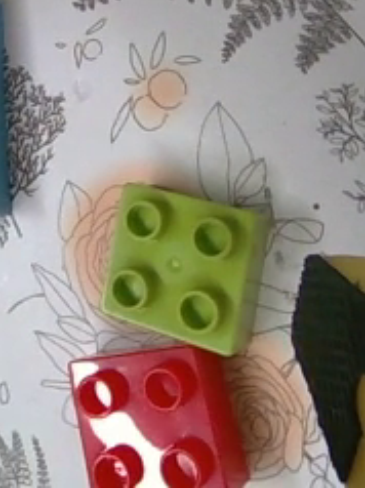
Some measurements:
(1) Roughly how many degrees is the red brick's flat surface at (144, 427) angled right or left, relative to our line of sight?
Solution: 16 degrees left.
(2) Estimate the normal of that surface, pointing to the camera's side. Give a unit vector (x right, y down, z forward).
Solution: (-0.21, 0.01, -0.98)
